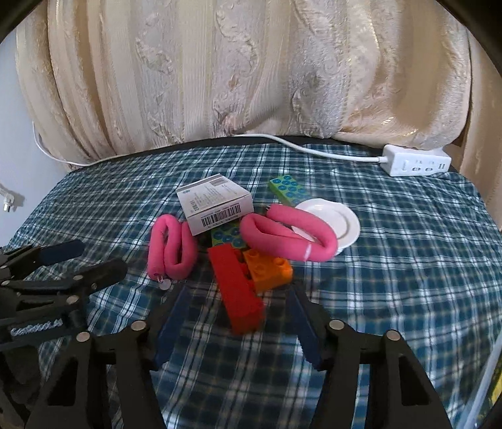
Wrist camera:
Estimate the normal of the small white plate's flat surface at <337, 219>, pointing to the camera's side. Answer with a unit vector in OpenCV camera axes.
(-0.14, -0.72, -0.68)
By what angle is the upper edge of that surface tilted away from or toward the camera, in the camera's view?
45° away.
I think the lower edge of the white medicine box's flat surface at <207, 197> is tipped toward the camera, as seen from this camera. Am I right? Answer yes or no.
Yes.
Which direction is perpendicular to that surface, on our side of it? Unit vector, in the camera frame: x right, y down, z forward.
(-0.18, -0.87, -0.47)
